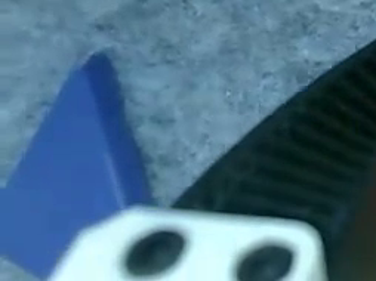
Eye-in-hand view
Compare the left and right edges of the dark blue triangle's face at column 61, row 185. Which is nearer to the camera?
The right edge.
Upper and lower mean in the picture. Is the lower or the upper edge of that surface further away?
The lower edge.
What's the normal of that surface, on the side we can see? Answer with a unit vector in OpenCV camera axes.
(-0.36, 0.42, -0.83)
